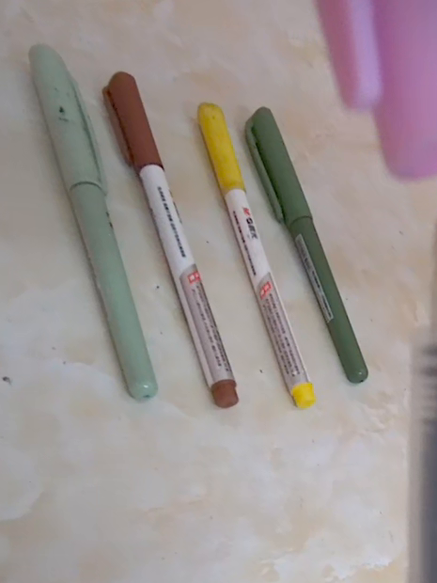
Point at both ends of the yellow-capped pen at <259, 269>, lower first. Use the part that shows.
<305, 407> and <204, 103>
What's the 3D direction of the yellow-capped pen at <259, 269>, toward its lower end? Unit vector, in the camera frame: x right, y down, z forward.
[0.25, 0.83, -0.49]
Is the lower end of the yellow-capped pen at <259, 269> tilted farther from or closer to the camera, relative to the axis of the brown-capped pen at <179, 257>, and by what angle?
0°
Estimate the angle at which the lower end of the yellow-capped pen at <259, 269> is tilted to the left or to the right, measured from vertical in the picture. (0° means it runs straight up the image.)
right by 18°
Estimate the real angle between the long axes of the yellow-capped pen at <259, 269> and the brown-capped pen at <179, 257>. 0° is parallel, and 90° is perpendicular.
1°
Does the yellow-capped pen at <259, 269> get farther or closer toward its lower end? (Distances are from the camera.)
closer
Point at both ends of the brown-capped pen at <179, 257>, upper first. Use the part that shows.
<116, 73> and <230, 406>
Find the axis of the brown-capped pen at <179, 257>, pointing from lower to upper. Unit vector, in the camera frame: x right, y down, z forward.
[-0.26, -0.83, 0.49]
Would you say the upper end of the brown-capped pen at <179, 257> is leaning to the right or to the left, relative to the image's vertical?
left
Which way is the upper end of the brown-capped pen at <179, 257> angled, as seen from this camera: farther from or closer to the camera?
farther
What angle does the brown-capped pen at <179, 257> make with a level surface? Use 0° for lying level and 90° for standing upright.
1°
